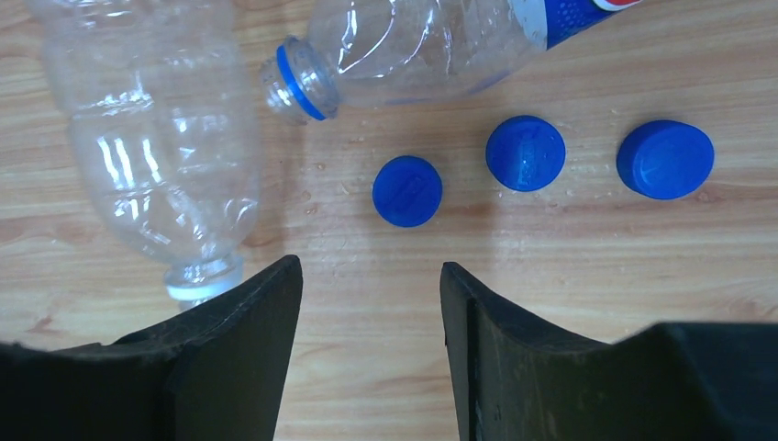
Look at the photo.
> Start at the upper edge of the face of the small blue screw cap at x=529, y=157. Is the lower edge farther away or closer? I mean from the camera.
Farther away
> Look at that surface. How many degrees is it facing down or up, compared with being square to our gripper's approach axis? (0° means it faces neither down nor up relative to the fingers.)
Up by 33 degrees
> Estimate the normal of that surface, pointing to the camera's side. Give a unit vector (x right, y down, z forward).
[-0.16, 0.30, -0.94]
